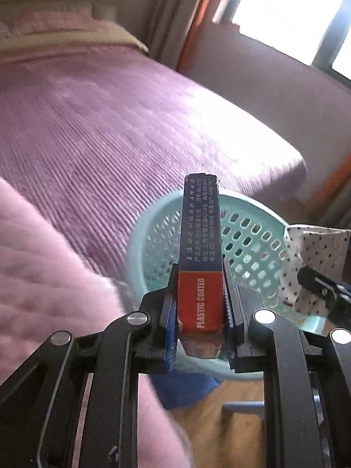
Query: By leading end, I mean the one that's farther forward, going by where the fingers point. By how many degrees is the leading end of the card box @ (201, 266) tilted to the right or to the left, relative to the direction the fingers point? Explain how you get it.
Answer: Ends: upper (201, 173); lower (202, 358)
Axis, lower to upper (right, down, forward): (0.06, -0.80, 0.59)
Fingers: (0.09, -0.36, 0.93)
Result: 0 degrees
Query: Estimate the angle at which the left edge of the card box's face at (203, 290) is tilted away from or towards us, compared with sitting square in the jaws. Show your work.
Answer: Normal (right, down, forward): (-0.14, -0.59, -0.80)
Line between the fingertips: (1.00, 0.01, -0.10)
Result: 4 degrees away
